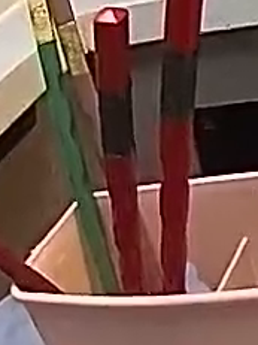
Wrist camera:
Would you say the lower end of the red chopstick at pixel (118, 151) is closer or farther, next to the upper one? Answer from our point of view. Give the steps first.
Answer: Ends: lower (135, 294); upper (108, 7)
Axis, upper to lower (right, down, forward): x=0.10, y=0.78, z=0.61
Result: farther
